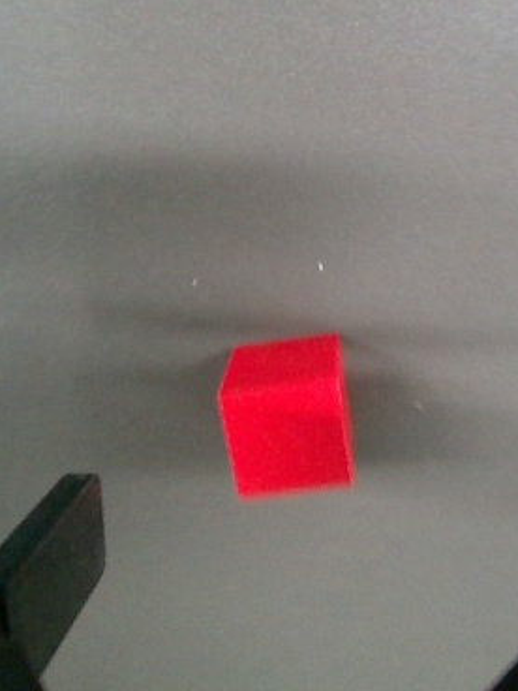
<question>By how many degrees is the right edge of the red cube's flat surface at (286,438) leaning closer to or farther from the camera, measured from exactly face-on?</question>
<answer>Closer to the camera by 2°</answer>
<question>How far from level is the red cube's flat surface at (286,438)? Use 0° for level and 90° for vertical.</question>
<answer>1°</answer>
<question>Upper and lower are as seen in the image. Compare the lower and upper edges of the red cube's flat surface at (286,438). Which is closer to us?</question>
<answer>The upper edge</answer>
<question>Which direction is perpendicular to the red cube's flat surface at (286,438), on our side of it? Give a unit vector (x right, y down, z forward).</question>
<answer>(-0.06, 0.38, -0.92)</answer>
